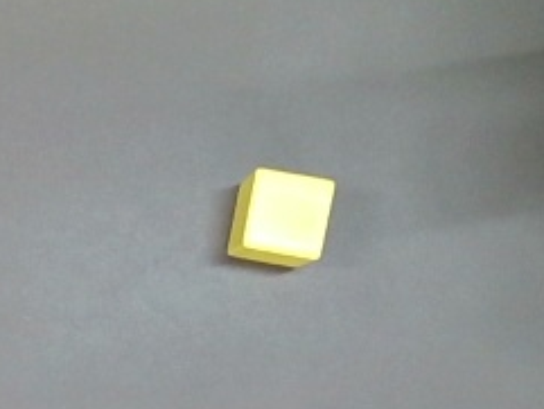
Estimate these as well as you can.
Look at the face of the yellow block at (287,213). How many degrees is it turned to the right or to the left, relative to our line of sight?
15 degrees to the right
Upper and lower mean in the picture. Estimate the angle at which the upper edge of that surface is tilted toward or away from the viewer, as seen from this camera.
9 degrees away from the viewer
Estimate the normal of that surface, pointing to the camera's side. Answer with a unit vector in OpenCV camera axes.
[0.23, -0.16, -0.96]
